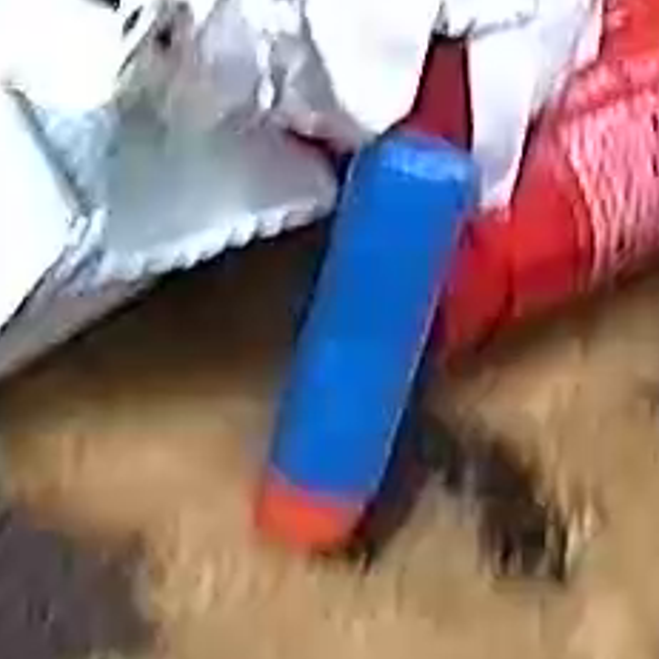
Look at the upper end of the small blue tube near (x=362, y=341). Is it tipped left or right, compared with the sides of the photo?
right
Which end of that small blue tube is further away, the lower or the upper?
lower
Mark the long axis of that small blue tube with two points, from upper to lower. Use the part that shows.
(x=422, y=133) and (x=301, y=549)
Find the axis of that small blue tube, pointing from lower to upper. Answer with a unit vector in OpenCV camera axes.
x=0.26, y=-0.92, z=-0.31
